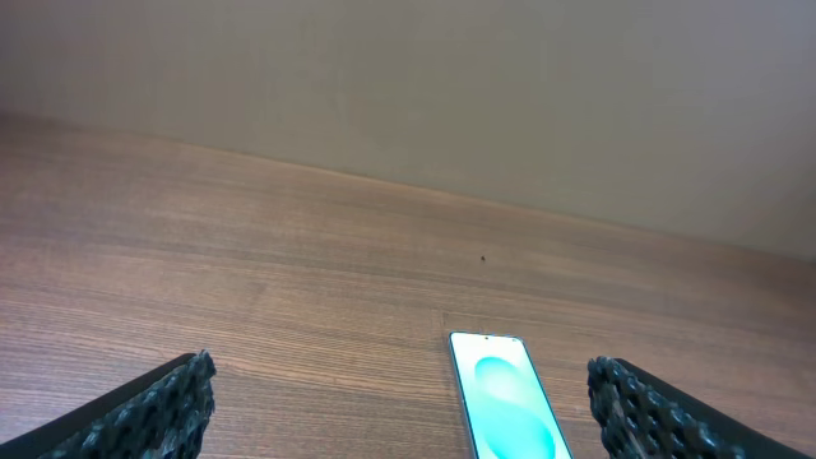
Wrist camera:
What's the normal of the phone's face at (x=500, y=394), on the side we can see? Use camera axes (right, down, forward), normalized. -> [0.19, -0.84, -0.51]
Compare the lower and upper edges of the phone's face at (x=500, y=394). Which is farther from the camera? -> Upper
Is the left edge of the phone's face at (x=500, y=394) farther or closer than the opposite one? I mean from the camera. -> Closer
